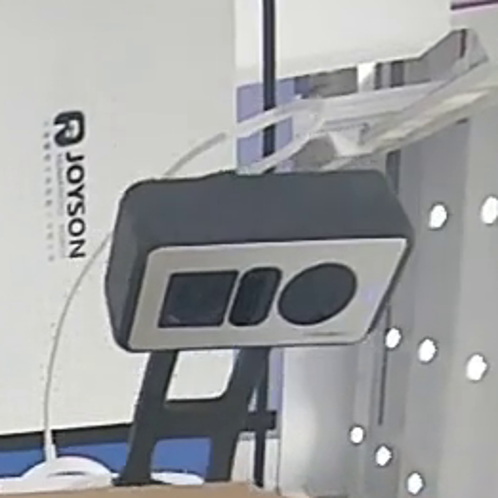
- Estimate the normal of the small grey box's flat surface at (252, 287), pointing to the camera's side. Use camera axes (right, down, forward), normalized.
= (0.23, 0.49, -0.84)
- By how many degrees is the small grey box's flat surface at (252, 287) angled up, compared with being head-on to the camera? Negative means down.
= -32
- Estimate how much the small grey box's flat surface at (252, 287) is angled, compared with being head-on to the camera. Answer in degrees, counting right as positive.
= 16
